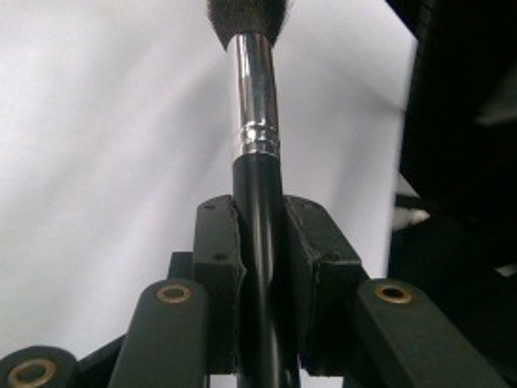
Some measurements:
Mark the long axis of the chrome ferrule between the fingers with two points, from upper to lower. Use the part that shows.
column 249, row 33 and column 258, row 158
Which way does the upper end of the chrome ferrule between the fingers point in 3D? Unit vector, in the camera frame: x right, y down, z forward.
(-0.06, -0.84, 0.54)
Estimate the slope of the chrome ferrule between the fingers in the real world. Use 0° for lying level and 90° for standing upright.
3°
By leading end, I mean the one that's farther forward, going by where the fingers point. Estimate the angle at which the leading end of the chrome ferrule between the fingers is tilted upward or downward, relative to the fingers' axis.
44° up
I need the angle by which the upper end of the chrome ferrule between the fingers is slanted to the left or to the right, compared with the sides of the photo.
4° left
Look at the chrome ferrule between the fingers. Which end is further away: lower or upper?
upper
